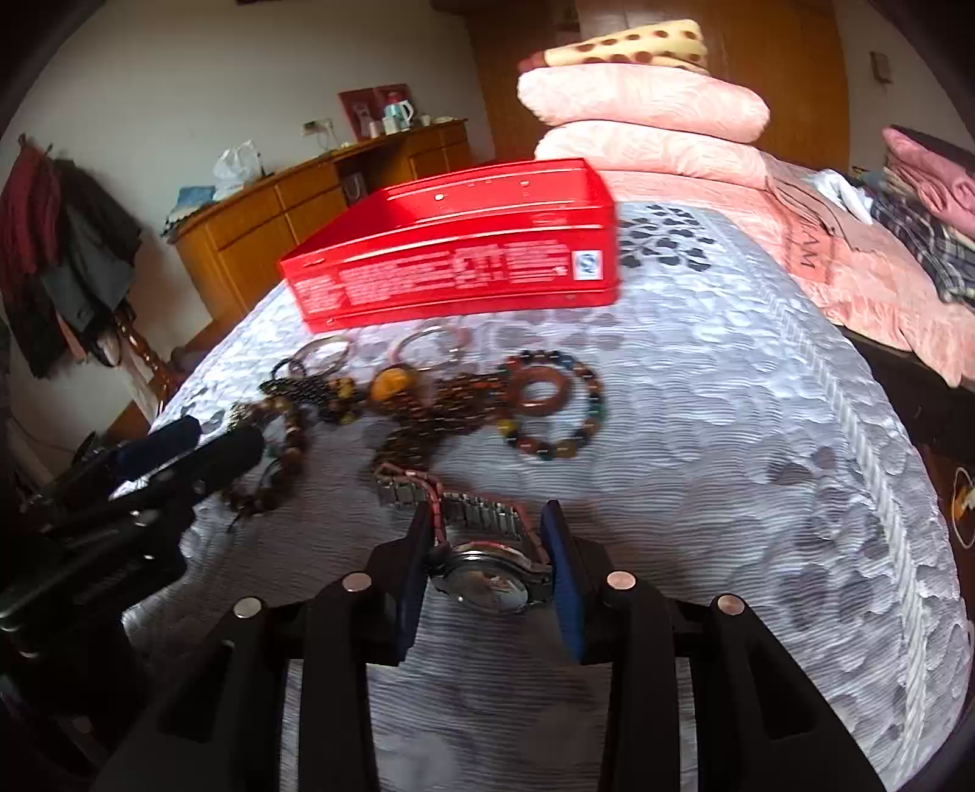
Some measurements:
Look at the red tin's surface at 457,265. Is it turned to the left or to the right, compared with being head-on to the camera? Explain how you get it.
Normal (right, down, forward): x=-0.14, y=0.68, z=-0.72
Result: To the left
